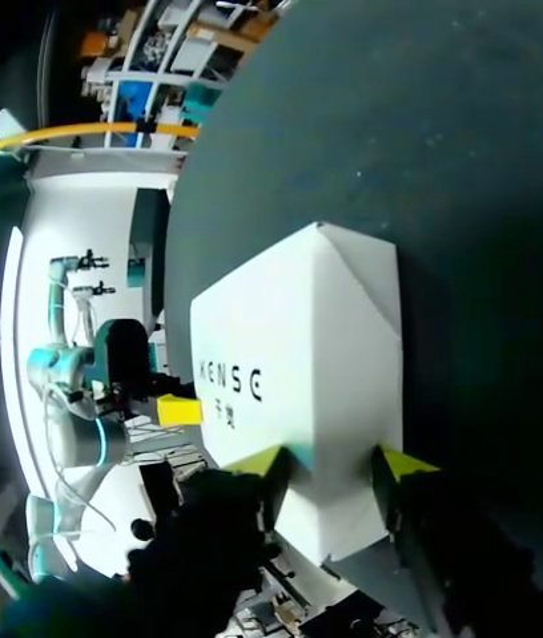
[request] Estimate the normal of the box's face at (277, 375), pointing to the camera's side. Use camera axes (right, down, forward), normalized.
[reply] [-0.88, -0.01, -0.47]
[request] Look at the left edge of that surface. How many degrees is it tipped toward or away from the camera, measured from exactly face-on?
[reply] 61 degrees away from the camera
